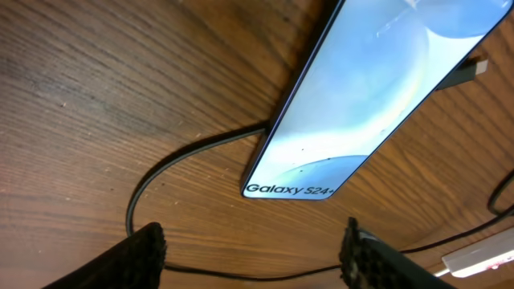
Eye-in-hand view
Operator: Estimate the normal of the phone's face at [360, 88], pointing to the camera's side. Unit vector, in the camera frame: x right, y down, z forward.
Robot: (0.15, 0.74, -0.66)
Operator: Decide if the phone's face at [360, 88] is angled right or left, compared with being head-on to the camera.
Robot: Right
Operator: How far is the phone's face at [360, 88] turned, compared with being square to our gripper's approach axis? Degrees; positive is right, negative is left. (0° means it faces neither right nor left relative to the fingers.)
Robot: 10
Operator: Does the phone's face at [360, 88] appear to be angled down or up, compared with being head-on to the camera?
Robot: Down
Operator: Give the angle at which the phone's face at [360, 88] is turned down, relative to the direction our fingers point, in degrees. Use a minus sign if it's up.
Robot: 22
